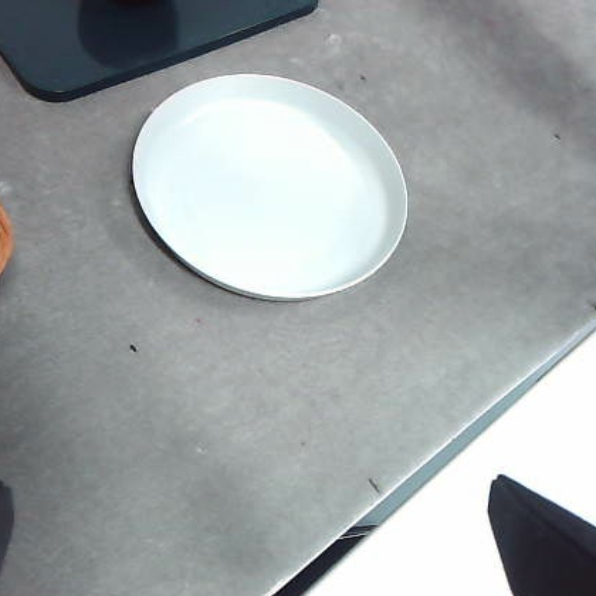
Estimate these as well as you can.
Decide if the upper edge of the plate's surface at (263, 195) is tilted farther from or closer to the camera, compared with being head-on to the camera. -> Farther
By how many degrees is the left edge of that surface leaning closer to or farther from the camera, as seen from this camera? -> Closer by 14°
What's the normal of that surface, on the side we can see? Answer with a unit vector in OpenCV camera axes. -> [0.24, -0.48, -0.84]
